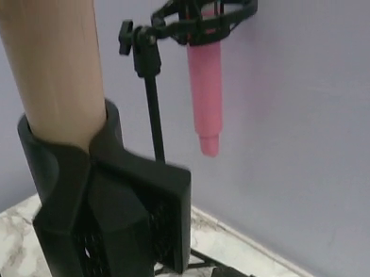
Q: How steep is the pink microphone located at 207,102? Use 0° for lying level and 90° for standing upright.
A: 85 degrees
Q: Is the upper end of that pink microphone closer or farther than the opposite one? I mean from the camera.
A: closer
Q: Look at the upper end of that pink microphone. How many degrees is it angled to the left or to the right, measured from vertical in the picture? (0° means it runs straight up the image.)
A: 4 degrees to the left
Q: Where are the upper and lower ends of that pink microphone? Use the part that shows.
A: 204,43 and 211,156
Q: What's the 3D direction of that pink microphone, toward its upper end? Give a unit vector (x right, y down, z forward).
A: (-0.11, -0.83, -0.54)
